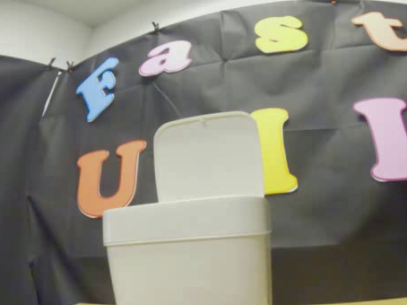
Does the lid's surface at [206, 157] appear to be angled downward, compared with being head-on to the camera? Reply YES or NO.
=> NO
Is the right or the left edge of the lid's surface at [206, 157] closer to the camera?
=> right
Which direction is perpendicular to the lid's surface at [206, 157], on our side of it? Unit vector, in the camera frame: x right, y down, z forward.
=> (-0.28, -0.26, -0.92)
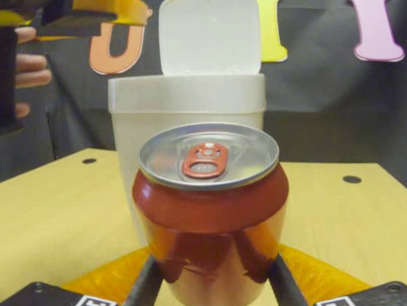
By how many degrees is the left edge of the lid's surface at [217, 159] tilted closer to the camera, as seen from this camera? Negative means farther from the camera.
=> -4
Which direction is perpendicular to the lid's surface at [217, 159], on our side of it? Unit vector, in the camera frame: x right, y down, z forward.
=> (-0.07, -0.83, -0.56)
